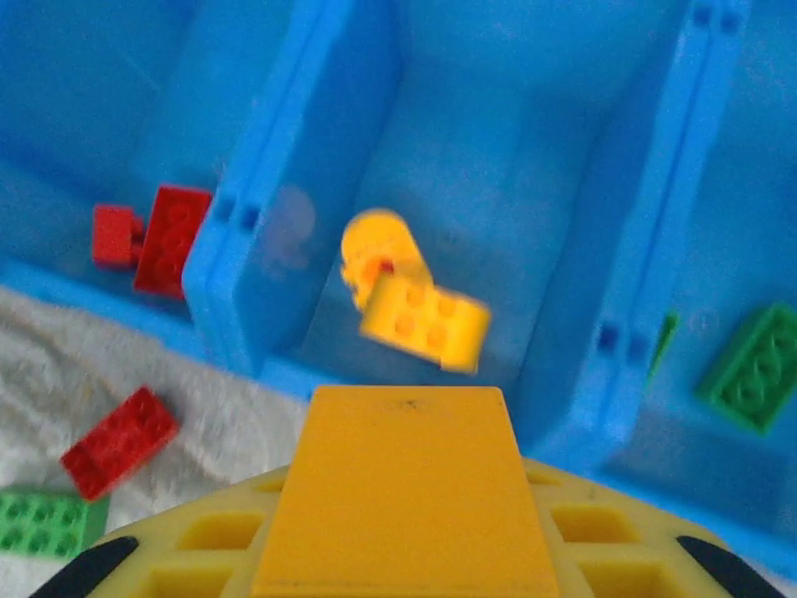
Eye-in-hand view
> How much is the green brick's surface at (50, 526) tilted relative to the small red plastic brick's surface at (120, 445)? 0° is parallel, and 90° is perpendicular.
6°
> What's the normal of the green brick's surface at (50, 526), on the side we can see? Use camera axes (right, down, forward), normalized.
[-0.02, -0.23, -0.97]
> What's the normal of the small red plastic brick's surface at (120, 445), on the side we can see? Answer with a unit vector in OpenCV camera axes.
[-0.05, -0.13, -0.99]
